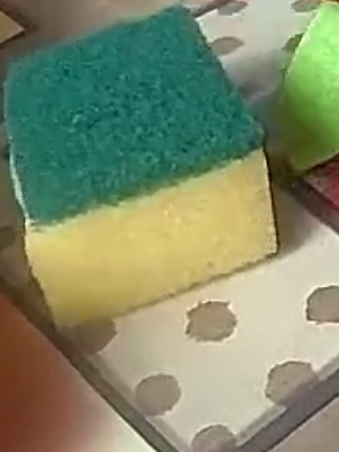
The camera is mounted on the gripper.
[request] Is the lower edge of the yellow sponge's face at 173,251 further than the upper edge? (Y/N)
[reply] Y
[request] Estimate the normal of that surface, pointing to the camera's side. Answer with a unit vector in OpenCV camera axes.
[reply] x=0.18, y=0.62, z=-0.76
